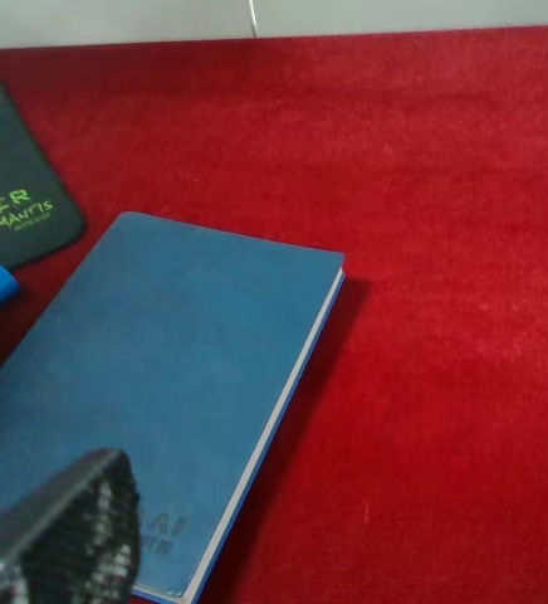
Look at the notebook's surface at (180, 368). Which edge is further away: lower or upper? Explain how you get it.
Normal (right, down, forward): (-0.14, -0.64, -0.75)
Result: upper
